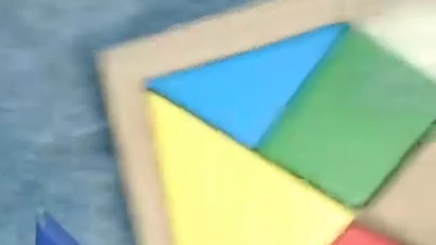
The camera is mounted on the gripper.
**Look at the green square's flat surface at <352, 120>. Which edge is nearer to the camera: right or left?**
left

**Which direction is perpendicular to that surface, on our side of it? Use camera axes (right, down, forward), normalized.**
x=0.22, y=0.18, z=-0.96

